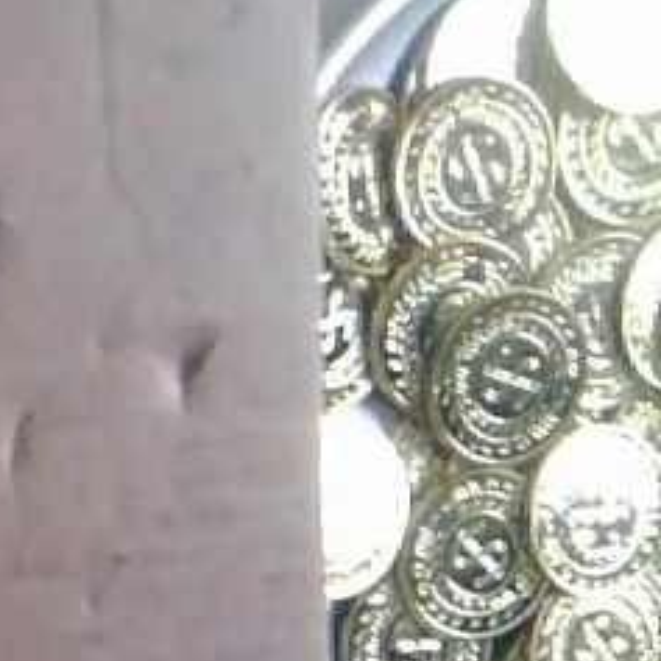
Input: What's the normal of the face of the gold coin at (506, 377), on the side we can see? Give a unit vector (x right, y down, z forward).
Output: [0.60, 0.03, -0.80]
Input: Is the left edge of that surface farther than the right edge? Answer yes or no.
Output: No.
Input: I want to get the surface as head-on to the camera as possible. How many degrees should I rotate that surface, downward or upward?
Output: Turn it up by 5°.
